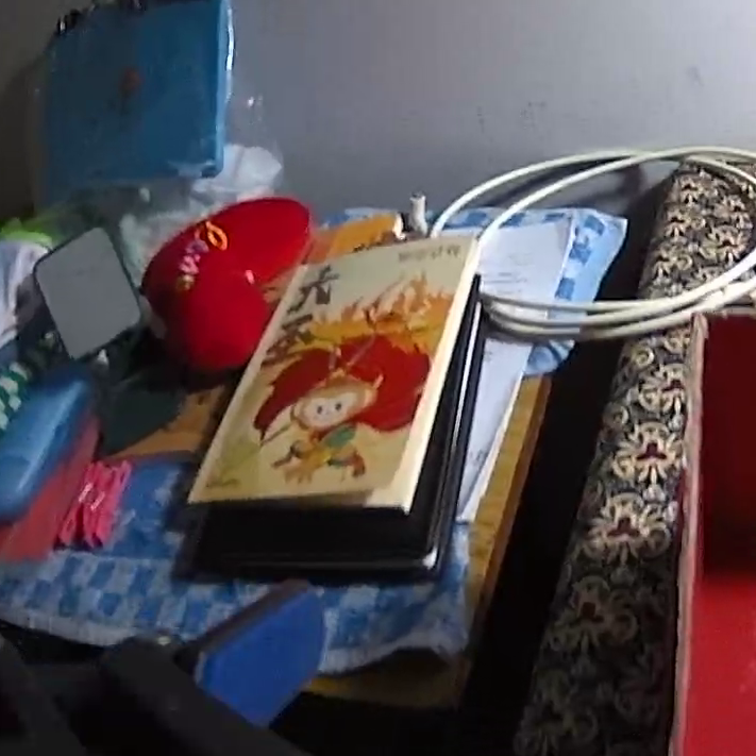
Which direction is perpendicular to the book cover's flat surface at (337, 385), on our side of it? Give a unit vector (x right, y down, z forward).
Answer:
[-0.41, -0.67, -0.62]
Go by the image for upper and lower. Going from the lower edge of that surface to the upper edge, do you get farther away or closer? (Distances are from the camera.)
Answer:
Farther away
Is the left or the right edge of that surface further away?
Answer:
The left edge
